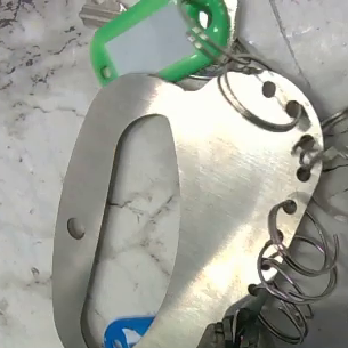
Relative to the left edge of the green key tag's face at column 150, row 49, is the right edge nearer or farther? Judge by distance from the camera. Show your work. Normal (right, down, forward): (-0.58, 0.16, -0.80)
Result: Nearer.
